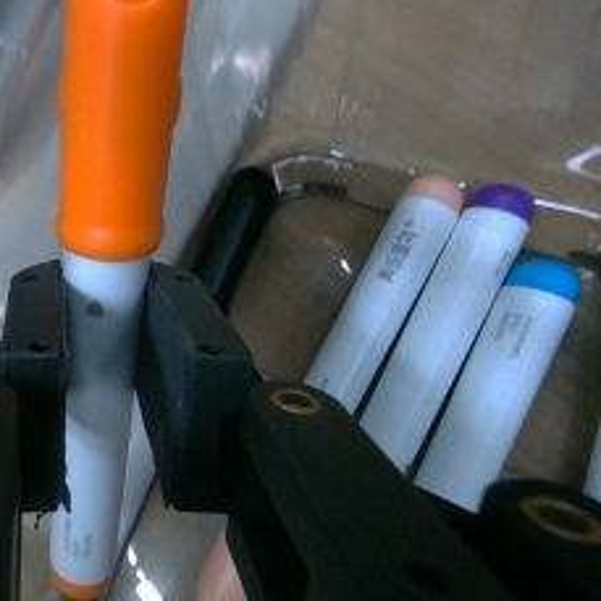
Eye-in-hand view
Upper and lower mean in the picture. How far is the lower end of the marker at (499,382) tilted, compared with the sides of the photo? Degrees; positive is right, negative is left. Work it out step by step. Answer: Ends: lower (445,498); upper (556,260)
Result: -25
